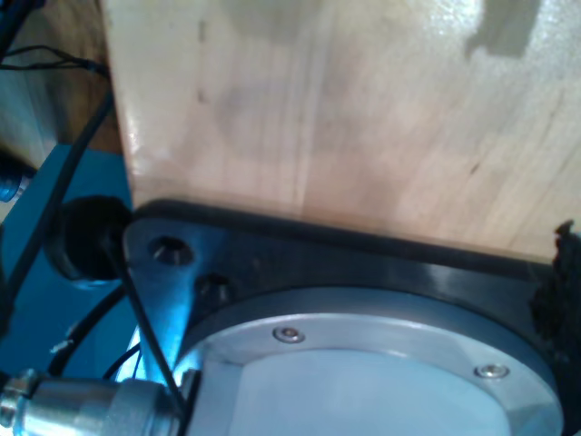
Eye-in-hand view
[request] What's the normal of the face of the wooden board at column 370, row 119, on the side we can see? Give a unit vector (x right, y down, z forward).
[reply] x=-0.12, y=0.73, z=-0.68
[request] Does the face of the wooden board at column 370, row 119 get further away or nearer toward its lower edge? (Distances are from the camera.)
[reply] further away
